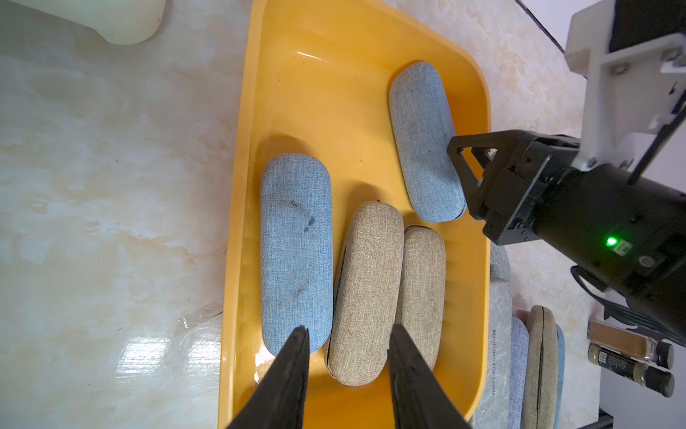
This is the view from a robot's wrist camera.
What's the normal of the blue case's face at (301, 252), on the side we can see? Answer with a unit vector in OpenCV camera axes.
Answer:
[0.23, -0.02, -0.97]
